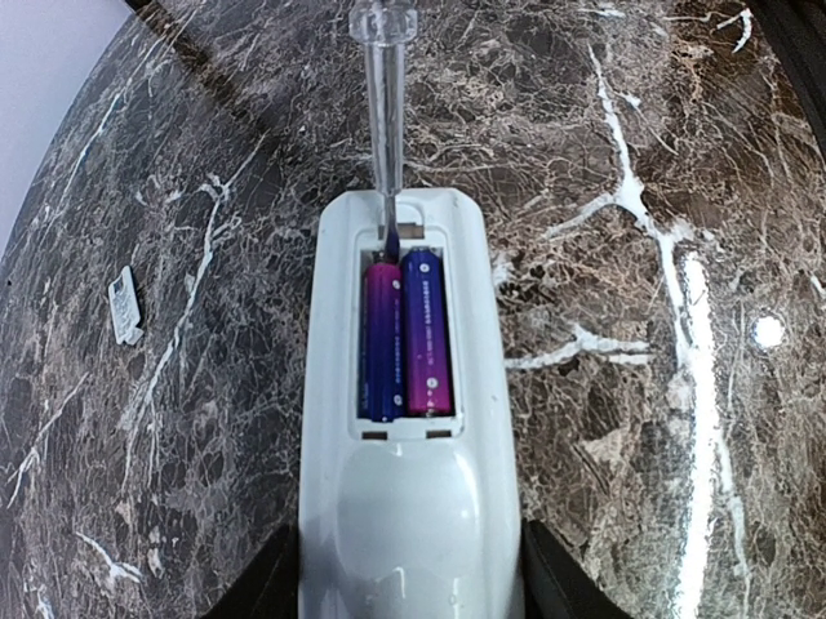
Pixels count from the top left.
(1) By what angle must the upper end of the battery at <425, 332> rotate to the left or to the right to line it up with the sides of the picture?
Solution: turn it 4 deg right
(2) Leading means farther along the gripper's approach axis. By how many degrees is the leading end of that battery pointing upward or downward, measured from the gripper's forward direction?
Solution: 38 deg up
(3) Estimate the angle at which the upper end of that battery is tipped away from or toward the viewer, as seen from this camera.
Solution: 26 deg away
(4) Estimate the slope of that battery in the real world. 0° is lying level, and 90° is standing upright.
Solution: 8 deg
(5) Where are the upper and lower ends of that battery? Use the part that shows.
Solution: <419, 248> and <431, 417>
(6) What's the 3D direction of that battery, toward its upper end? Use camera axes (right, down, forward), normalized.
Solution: [-0.05, -0.88, 0.47]
